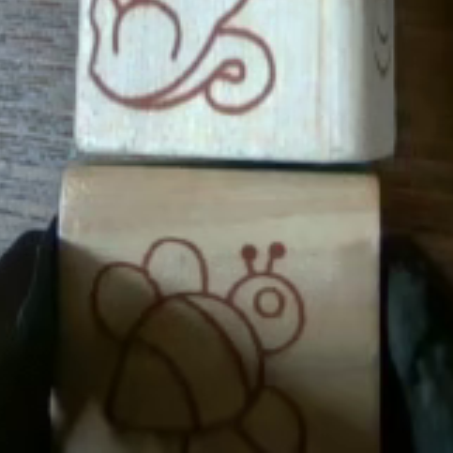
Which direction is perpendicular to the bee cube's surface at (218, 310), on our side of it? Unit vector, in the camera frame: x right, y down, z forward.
x=-0.22, y=0.13, z=-0.97
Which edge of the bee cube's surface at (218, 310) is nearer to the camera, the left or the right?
The right edge.
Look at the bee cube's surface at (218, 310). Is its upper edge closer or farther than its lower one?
Closer.
